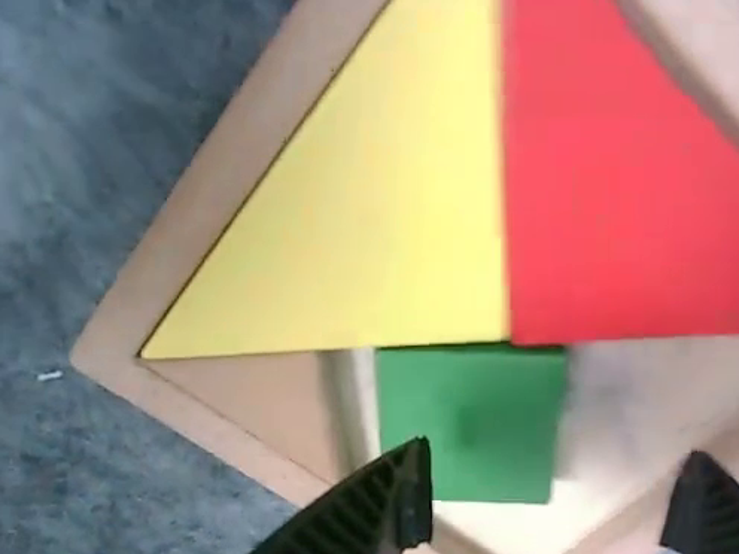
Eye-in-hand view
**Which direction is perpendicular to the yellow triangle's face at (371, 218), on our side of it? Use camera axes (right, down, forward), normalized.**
[-0.18, 0.34, -0.92]

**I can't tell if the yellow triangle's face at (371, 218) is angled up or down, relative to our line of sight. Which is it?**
Down

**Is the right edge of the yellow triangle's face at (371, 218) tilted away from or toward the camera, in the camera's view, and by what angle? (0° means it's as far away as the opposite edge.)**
10° toward the camera

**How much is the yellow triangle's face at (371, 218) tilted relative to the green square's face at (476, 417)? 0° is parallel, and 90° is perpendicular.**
2°

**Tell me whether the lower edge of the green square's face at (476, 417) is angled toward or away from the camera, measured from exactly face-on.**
Away from the camera

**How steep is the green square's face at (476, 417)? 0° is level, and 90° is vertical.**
0°

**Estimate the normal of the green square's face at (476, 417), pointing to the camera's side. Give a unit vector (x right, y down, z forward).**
[-0.18, 0.37, -0.91]

